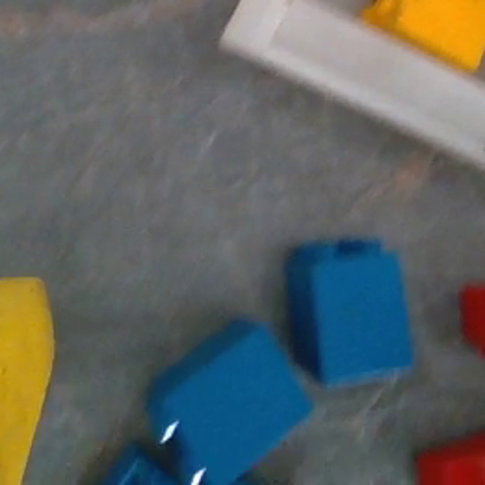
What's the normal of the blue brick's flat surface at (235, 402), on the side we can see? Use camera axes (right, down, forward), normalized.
[0.22, 0.02, -0.98]
